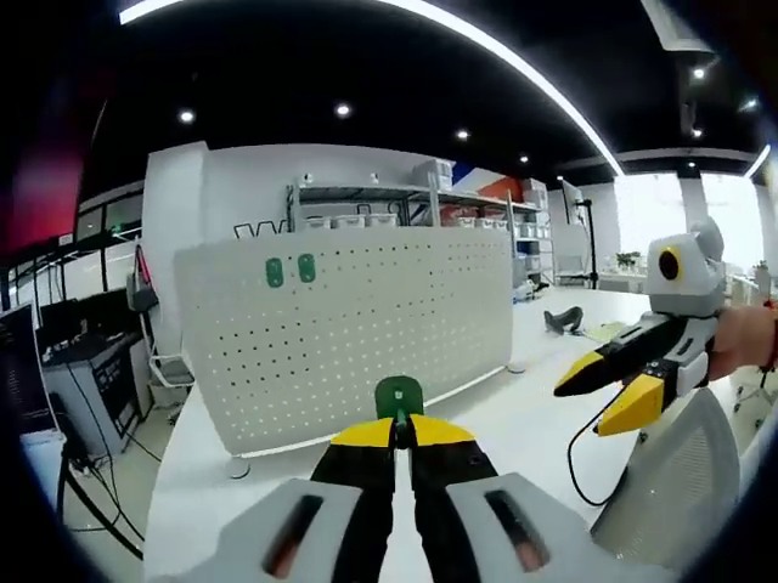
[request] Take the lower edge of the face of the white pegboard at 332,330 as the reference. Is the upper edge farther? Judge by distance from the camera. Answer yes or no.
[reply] no
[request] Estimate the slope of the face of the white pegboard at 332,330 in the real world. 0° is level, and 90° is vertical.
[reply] 90°
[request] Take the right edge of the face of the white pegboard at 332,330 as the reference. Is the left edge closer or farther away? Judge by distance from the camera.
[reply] closer
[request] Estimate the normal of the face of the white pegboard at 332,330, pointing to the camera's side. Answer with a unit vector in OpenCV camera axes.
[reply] (0.46, 0.08, -0.88)
